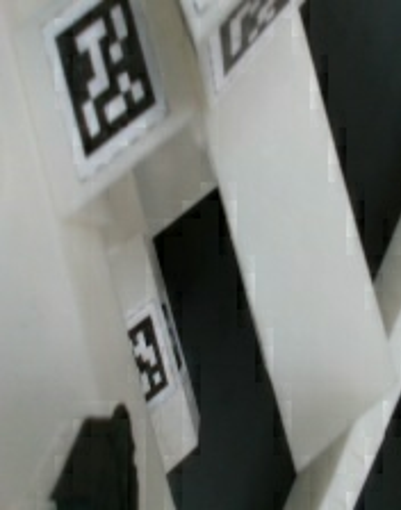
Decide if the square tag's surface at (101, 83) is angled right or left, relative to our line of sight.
Left.
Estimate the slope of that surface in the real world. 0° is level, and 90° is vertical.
15 degrees.
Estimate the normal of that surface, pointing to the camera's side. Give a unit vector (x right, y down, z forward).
x=-0.13, y=0.11, z=-0.99
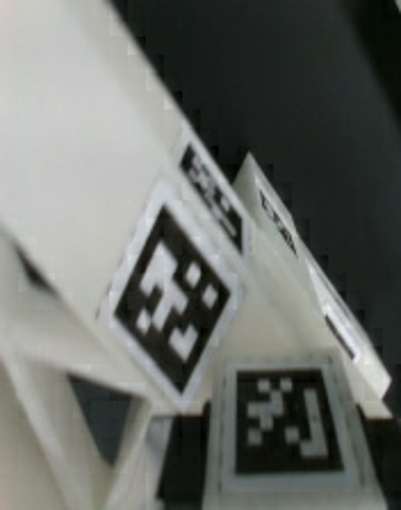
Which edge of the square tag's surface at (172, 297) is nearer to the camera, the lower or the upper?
Upper.
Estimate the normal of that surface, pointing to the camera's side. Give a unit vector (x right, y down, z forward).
x=-0.09, y=0.29, z=-0.95
